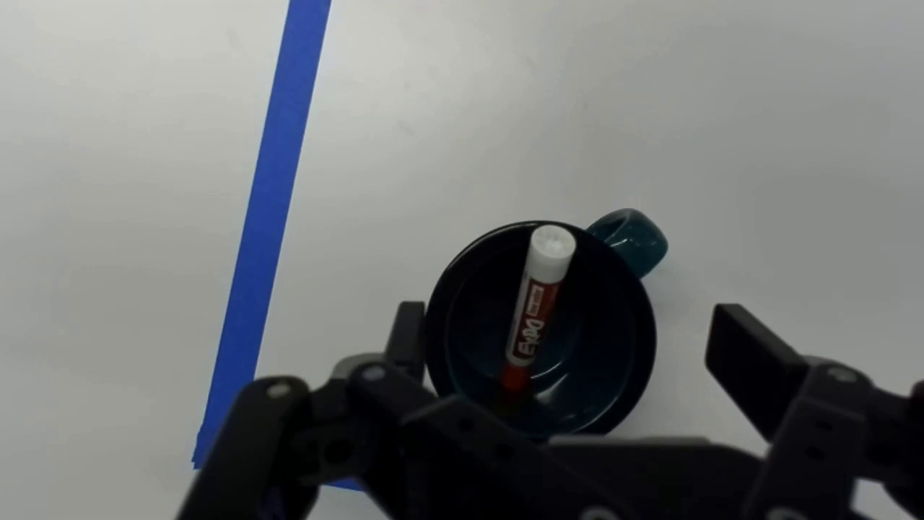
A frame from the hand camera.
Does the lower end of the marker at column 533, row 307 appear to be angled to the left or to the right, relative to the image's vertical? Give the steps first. Ends: lower column 510, row 391; upper column 556, row 225
Result: Left
